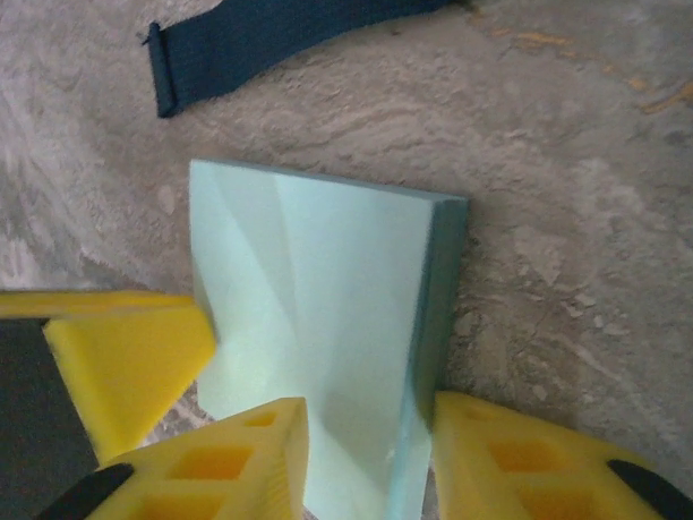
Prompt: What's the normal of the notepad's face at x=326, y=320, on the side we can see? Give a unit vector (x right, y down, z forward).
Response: (-0.67, 0.15, -0.73)

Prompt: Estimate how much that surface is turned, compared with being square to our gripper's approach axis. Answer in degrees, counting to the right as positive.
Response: -41

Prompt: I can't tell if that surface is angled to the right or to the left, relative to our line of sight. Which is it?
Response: left

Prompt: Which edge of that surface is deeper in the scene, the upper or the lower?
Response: the lower edge

